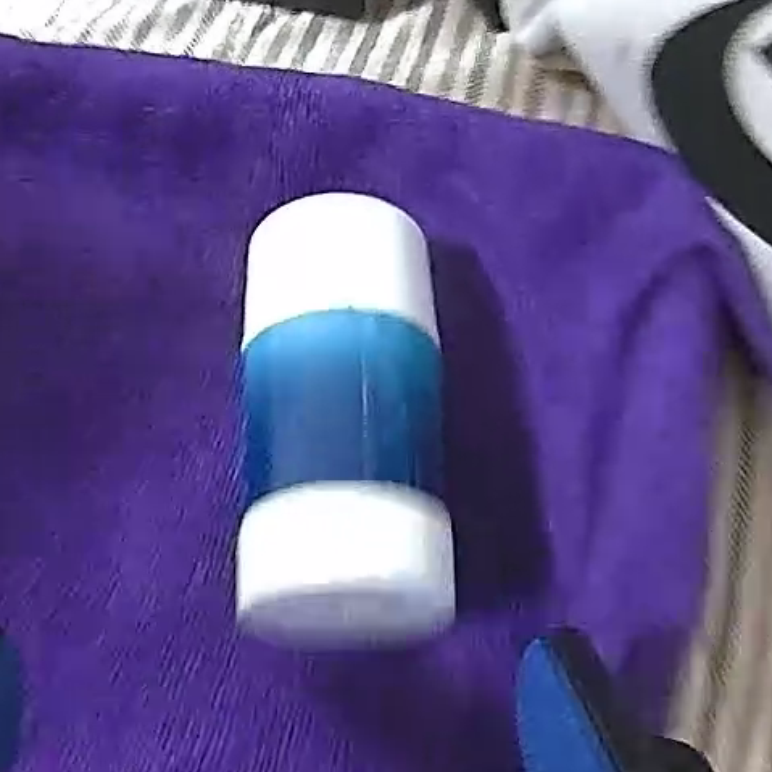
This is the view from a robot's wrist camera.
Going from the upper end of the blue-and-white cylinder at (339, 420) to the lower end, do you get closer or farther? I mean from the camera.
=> Closer
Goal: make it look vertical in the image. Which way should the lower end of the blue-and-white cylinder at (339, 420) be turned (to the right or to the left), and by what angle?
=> Turn it left by 1°
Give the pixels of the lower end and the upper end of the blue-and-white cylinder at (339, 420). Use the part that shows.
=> (340, 648) and (336, 192)
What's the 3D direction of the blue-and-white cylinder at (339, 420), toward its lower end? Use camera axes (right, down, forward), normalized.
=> [0.03, 0.87, -0.48]
